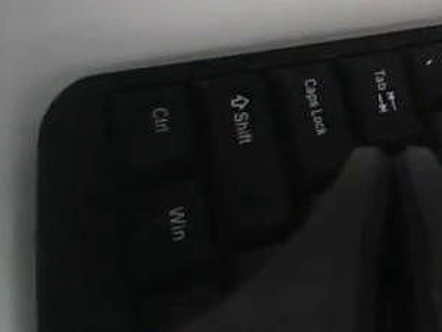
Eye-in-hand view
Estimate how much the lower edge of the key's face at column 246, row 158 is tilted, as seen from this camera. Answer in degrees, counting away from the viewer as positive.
-18
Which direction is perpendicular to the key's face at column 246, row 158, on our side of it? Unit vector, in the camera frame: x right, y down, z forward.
(0.07, -0.30, -0.95)
